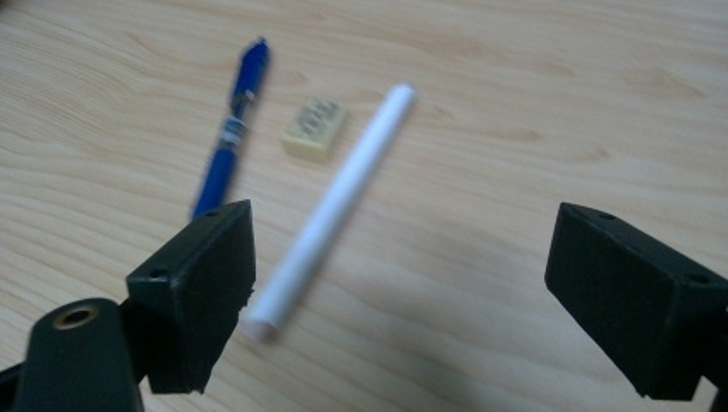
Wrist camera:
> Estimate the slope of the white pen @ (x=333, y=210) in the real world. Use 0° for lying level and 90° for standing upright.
1 degree
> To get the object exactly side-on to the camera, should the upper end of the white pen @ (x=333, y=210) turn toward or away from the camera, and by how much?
turn it 31 degrees toward the camera
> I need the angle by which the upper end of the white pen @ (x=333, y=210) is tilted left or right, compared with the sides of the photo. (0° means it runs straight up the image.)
31 degrees right
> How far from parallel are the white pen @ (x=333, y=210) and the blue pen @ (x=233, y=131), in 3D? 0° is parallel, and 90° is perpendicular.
23 degrees
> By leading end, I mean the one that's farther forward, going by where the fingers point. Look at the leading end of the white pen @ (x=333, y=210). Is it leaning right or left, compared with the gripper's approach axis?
right
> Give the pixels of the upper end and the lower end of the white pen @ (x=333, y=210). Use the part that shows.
(x=408, y=85) and (x=256, y=340)
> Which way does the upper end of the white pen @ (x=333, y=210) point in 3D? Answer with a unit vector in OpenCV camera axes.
[0.42, -0.76, 0.49]
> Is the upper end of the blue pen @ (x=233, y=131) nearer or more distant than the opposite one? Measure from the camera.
more distant
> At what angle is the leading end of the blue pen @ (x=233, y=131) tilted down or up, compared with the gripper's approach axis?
39 degrees up
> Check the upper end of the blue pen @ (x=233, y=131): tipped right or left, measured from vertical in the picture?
right
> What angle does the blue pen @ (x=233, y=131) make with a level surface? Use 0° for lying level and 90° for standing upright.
1 degree
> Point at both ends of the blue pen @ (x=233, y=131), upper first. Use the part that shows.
(x=263, y=38) and (x=204, y=220)
